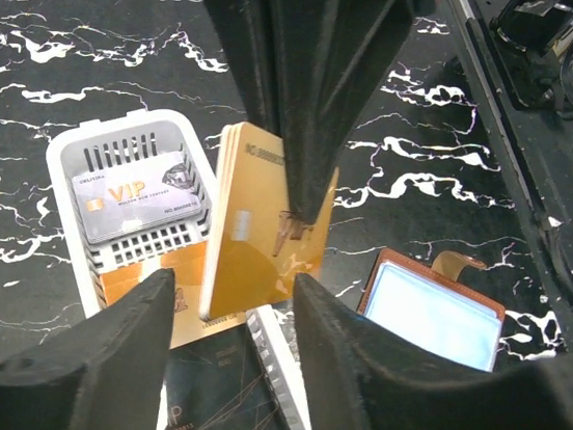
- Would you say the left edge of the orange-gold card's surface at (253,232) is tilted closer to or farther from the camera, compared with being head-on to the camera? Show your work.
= Normal (right, down, forward): x=0.88, y=0.18, z=-0.44
Result: Closer
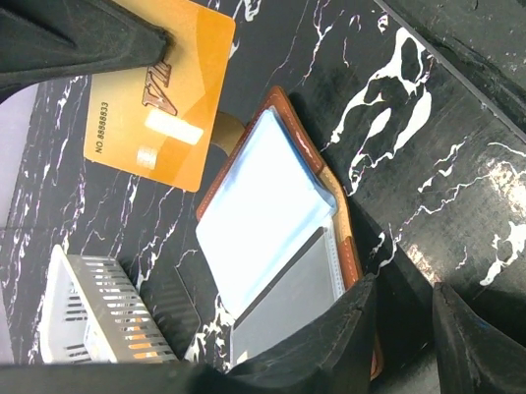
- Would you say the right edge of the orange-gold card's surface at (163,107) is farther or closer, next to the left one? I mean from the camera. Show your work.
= Normal (right, down, forward): x=-0.22, y=0.29, z=-0.93
Result: Closer
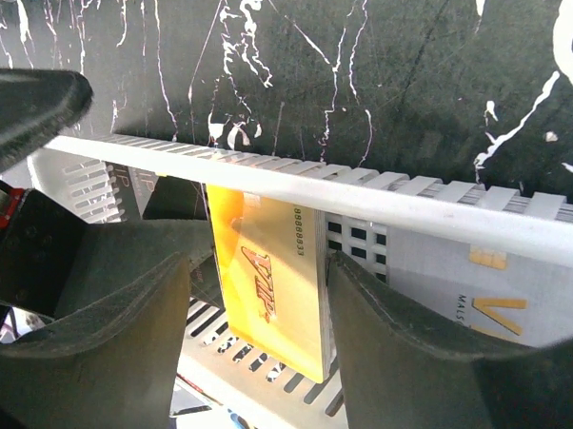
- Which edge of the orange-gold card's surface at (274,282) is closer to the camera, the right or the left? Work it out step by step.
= Normal (right, down, forward): x=-0.61, y=0.37, z=-0.70
Result: Right
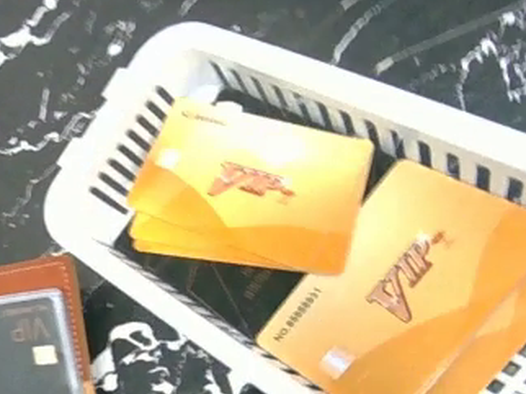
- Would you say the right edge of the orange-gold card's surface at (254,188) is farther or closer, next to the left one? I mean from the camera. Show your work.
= Normal (right, down, forward): x=-0.25, y=-0.30, z=-0.92
Result: Closer
